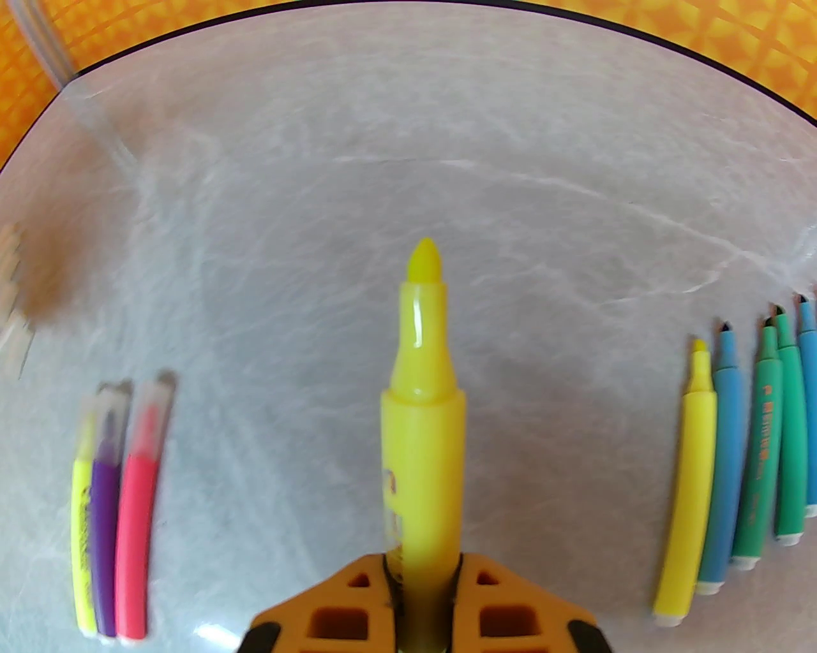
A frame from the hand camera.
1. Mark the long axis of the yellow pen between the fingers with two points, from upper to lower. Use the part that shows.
419,238 and 424,652
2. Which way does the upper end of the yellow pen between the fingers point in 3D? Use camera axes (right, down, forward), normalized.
x=-0.02, y=-1.00, z=0.05
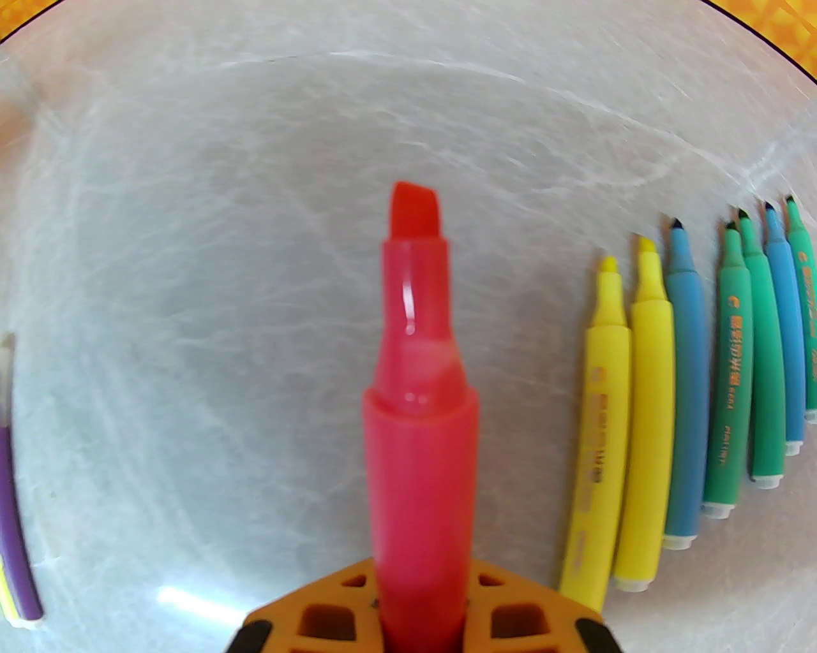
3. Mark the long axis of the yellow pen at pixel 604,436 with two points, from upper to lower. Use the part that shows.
605,257 and 578,610
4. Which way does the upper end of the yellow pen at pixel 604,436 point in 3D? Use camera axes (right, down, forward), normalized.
x=0.10, y=-0.96, z=0.24
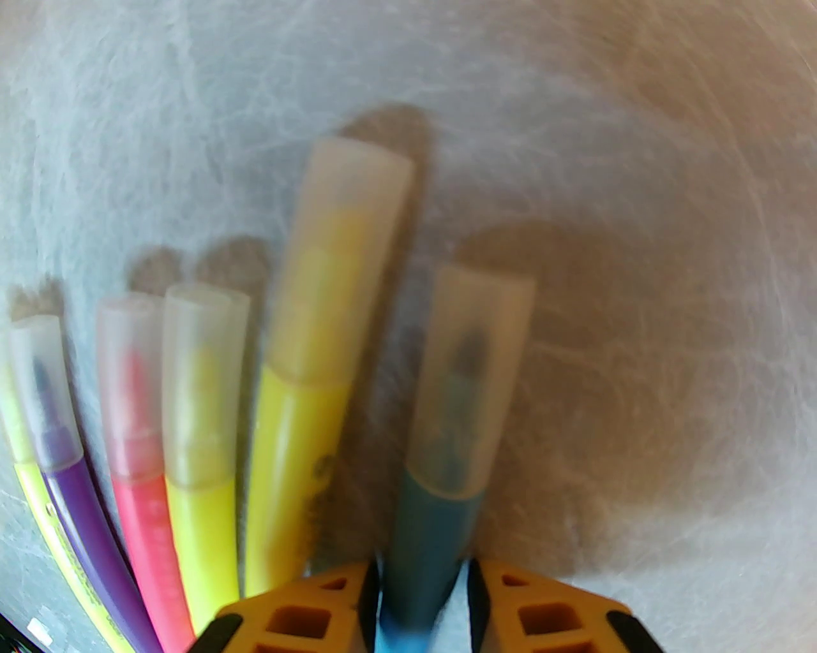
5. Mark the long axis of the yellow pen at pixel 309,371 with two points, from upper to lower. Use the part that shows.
368,144 and 273,600
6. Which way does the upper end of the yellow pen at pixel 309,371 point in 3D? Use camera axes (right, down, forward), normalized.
x=0.26, y=-0.96, z=-0.14
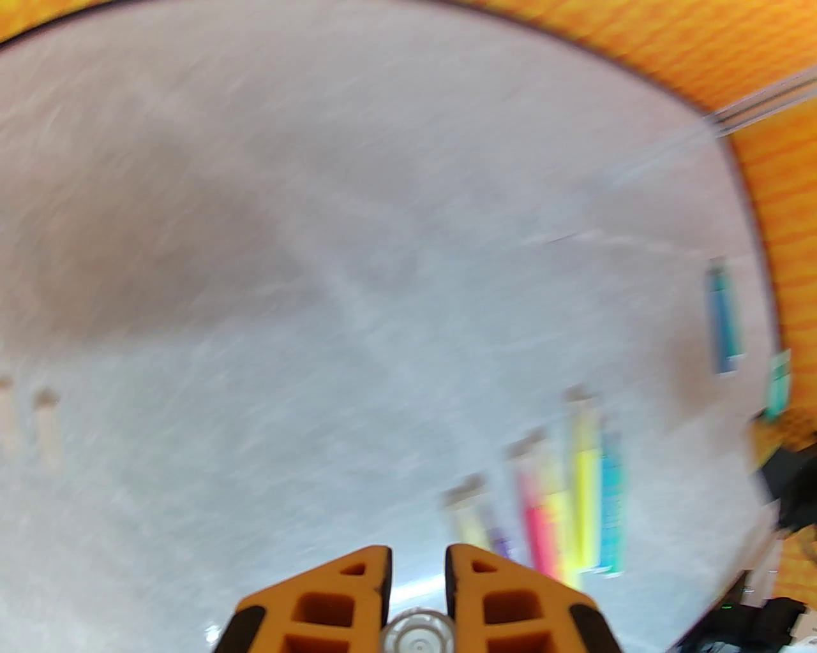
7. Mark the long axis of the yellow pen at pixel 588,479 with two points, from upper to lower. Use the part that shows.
584,385 and 587,571
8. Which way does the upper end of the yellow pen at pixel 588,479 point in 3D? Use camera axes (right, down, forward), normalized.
x=-0.02, y=-0.96, z=0.29
